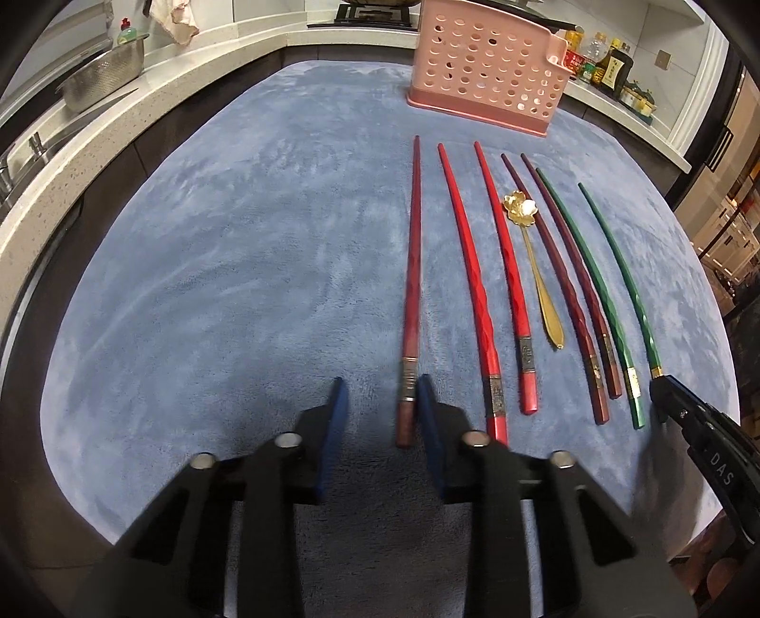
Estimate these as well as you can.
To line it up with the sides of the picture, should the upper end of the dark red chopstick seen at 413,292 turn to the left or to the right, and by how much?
Turn it left by 3°
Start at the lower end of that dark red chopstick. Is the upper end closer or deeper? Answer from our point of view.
Deeper
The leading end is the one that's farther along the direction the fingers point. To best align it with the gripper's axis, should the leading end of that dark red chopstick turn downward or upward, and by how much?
Turn it down by 45°
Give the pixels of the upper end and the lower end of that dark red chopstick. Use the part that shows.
417,136 and 402,448
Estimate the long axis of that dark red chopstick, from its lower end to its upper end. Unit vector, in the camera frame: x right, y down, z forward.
[0.10, -0.87, 0.49]
